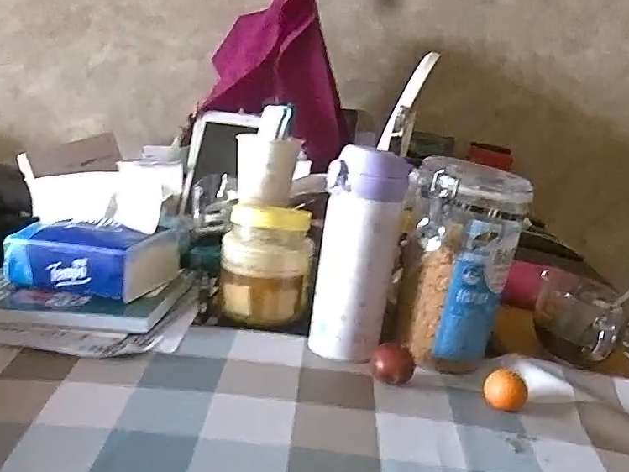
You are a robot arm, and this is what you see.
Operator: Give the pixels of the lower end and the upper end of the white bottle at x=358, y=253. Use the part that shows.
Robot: x=343, y=360 and x=372, y=148
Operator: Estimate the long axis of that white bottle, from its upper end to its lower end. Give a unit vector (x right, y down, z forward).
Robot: [-0.09, 0.97, 0.22]
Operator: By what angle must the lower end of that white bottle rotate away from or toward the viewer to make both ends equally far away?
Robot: Turn it toward the viewer by 15°
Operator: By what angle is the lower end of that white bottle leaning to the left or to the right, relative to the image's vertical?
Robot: Left by 8°
